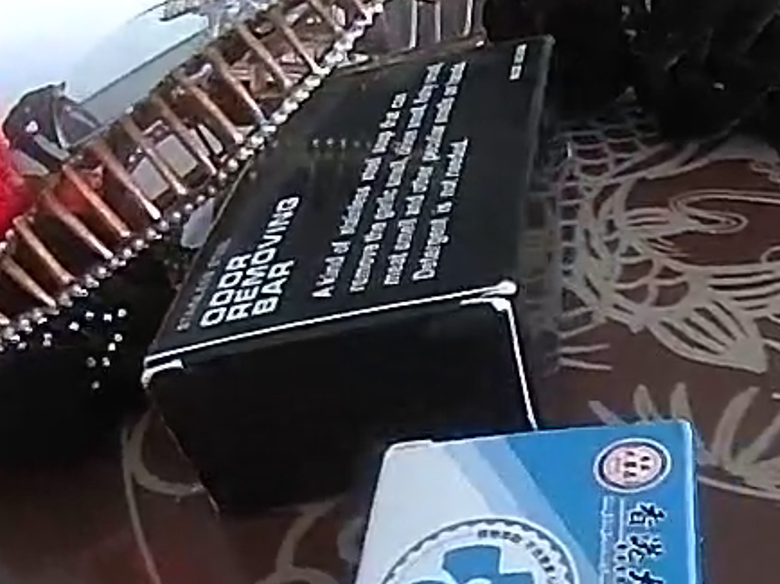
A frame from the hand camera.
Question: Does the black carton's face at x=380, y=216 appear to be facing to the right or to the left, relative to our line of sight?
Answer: to the left

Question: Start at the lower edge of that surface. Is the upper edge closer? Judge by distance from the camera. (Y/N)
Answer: N

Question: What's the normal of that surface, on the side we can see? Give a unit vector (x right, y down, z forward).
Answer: x=-0.28, y=-0.81, z=-0.52

